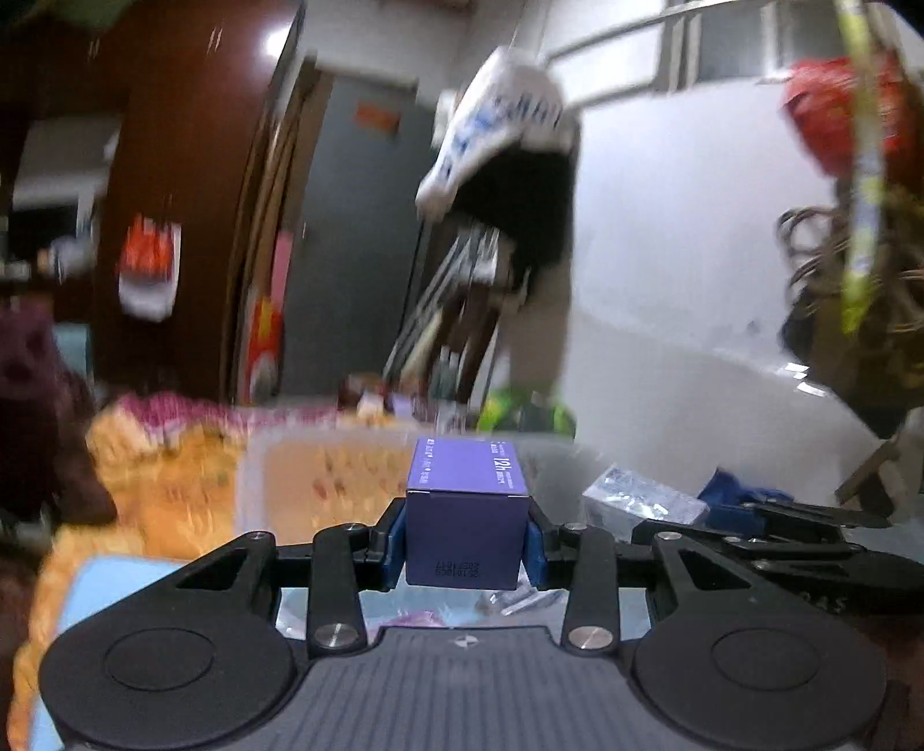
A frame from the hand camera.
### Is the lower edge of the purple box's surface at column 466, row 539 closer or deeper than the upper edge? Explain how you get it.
Normal (right, down, forward): (-0.02, 0.13, -0.99)
Result: Deeper.

